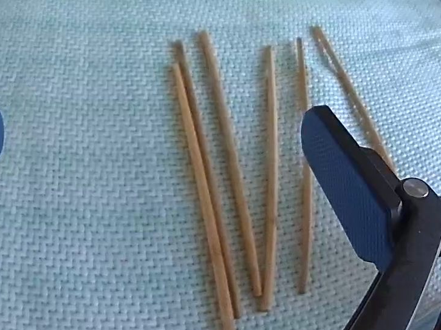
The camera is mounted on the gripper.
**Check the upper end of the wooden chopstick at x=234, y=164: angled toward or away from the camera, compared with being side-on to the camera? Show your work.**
Ends: upper x=204, y=30; lower x=258, y=297
Axis, lower to upper (right, down, forward): [-0.17, -0.89, 0.43]
Result: away

